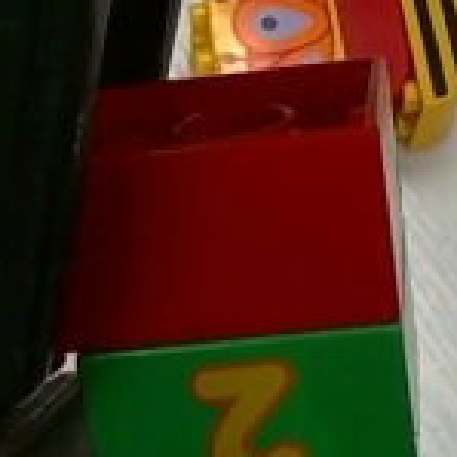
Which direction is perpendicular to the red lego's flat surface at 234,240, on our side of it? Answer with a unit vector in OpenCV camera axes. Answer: (-0.20, 0.23, -0.95)
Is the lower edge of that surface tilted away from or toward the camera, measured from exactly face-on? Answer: away from the camera
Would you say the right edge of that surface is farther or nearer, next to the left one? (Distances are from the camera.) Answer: nearer
